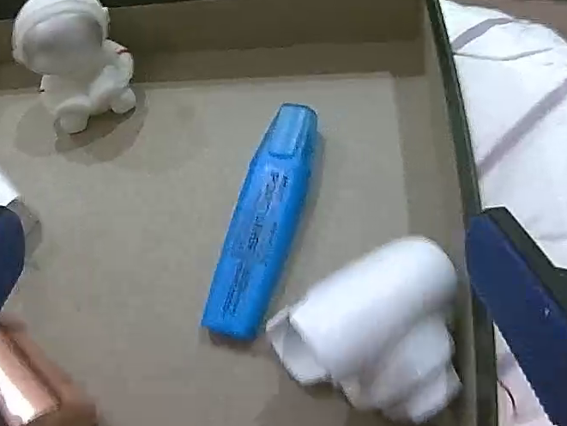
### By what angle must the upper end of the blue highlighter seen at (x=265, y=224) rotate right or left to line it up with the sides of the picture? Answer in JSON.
{"turn": "left", "degrees": 19}

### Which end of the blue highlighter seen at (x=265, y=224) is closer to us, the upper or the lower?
The lower end

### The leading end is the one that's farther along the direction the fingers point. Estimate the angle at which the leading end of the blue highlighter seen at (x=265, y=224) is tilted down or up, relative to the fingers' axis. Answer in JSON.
{"direction": "up", "degrees": 39}

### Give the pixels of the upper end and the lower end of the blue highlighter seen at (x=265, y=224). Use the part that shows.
(x=304, y=105) and (x=223, y=341)

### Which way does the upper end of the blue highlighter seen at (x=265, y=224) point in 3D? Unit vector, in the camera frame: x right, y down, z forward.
(0.29, -0.90, 0.34)

